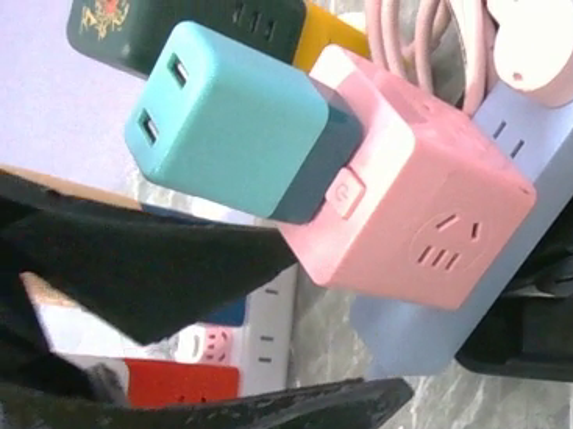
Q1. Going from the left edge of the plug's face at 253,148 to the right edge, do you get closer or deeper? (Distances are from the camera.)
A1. Deeper

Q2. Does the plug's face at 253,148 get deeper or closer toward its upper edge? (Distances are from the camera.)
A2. Closer

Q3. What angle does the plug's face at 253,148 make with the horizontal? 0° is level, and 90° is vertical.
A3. 89°

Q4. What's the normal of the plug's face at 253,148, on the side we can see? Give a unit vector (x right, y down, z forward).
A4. x=0.31, y=0.54, z=-0.78

